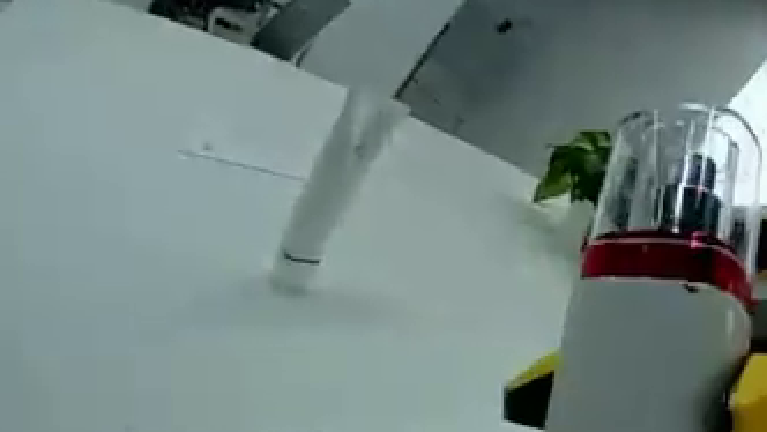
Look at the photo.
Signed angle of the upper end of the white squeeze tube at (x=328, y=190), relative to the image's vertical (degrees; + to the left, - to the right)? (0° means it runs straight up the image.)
-26

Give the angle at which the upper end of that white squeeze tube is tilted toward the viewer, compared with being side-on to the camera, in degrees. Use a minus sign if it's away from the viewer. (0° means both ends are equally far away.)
22

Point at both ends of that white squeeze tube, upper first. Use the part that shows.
(x=382, y=92) and (x=285, y=292)

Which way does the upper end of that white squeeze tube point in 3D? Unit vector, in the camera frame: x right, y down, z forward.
x=0.45, y=-0.82, z=-0.35

